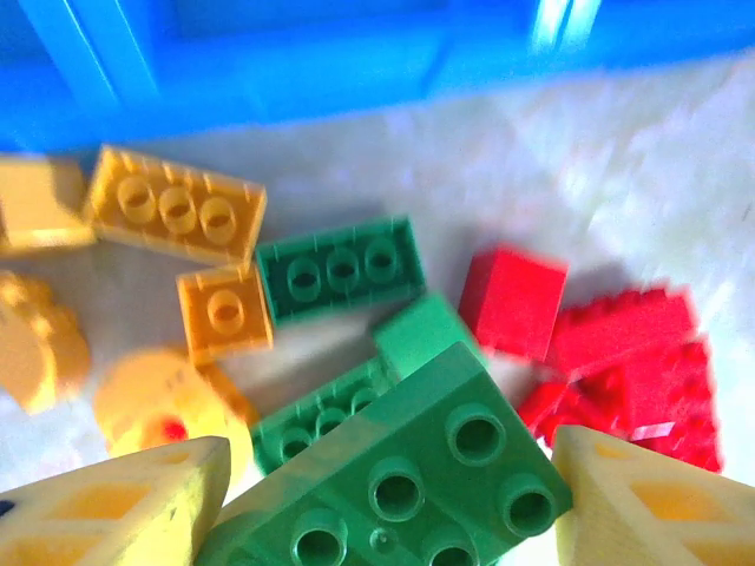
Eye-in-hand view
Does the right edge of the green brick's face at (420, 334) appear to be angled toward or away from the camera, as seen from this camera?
away
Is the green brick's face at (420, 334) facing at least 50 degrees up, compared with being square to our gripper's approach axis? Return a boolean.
false
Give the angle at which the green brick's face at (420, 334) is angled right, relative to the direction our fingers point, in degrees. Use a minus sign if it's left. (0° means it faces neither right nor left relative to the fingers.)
7
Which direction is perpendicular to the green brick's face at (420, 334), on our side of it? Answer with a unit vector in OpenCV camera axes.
(0.09, -0.06, -0.99)
